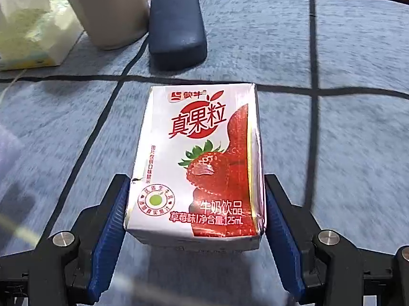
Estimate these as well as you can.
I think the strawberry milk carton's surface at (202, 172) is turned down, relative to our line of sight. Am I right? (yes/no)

no

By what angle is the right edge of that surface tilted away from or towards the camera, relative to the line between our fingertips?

10° towards

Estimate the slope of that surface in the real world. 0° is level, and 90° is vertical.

3°

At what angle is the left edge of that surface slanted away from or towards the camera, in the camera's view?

9° away

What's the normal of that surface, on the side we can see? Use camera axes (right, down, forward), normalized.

[-0.14, -0.53, -0.84]

